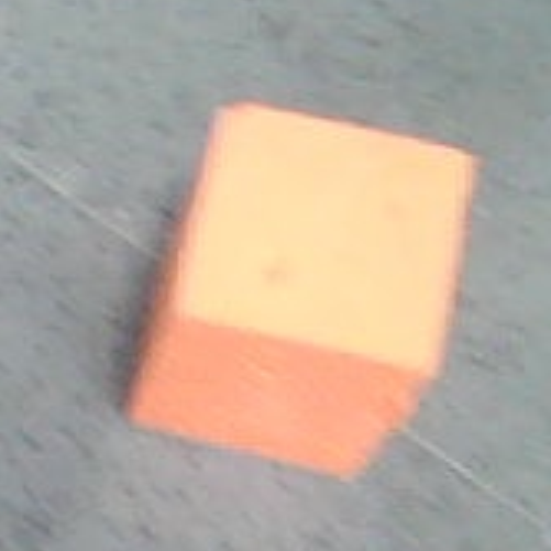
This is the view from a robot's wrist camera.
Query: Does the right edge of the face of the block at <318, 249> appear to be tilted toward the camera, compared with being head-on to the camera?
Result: No
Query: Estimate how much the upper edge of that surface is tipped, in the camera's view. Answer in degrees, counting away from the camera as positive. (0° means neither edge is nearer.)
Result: 34
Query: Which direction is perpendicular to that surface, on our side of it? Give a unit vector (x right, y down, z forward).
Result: (0.23, -0.52, -0.82)
